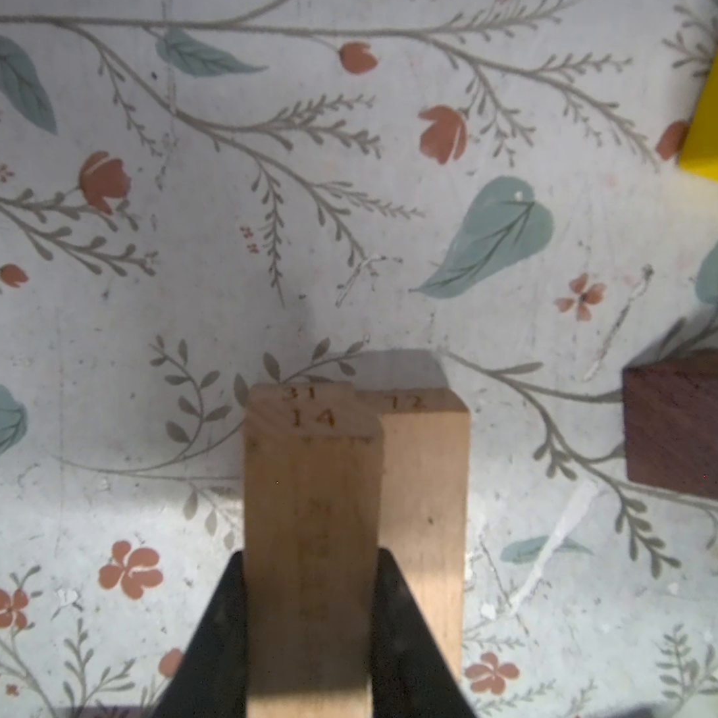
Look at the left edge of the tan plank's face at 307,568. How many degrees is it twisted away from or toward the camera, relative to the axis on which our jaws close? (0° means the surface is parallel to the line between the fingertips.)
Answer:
toward by 2 degrees
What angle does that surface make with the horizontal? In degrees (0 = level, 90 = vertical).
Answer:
2 degrees
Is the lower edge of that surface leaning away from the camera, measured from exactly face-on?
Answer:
yes
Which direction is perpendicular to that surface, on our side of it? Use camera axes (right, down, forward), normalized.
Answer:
(0.15, 0.29, -0.95)
